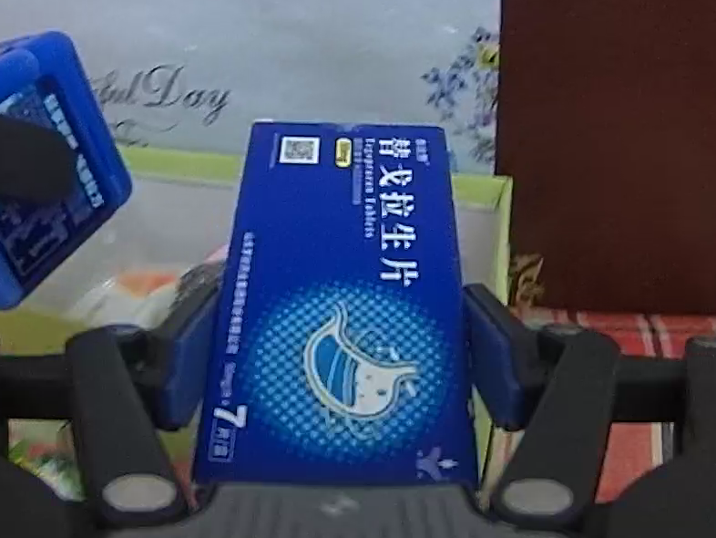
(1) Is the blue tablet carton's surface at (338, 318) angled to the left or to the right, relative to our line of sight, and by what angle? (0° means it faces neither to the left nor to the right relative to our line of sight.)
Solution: 1° right
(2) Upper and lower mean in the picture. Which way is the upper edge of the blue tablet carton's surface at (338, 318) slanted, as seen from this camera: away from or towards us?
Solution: Away
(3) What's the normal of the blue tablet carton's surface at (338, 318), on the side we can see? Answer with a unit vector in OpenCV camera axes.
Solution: x=0.03, y=-0.62, z=-0.79
